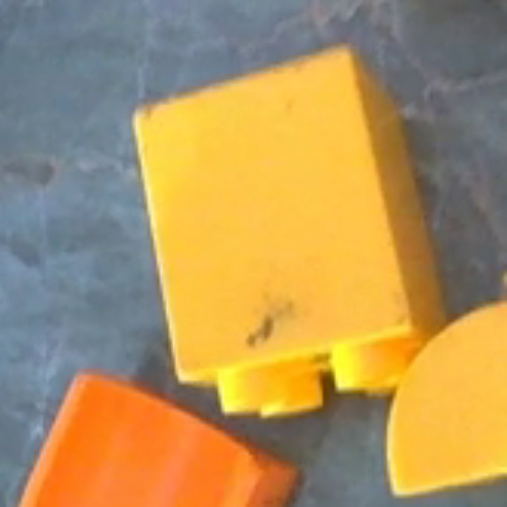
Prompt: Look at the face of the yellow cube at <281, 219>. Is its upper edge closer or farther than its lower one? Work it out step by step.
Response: Normal (right, down, forward): (-0.32, -0.15, -0.94)
Result: Farther.

